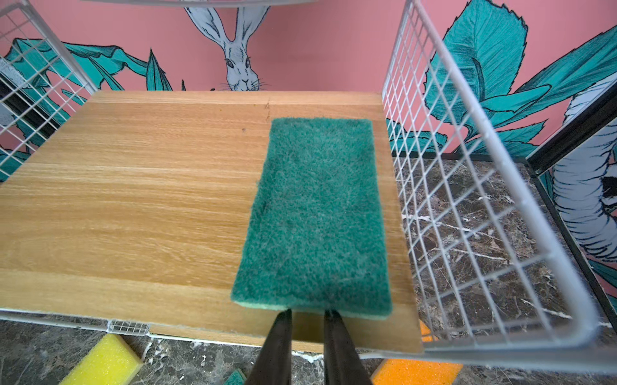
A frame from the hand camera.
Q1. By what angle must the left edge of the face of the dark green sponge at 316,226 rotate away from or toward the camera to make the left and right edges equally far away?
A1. turn it 1° toward the camera

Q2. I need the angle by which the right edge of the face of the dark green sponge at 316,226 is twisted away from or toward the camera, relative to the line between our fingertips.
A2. 3° toward

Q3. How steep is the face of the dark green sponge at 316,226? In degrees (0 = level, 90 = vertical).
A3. 0°

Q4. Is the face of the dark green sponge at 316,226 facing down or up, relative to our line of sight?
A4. up

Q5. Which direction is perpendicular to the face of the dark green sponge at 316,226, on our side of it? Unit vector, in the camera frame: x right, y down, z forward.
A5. (-0.04, -0.57, -0.82)

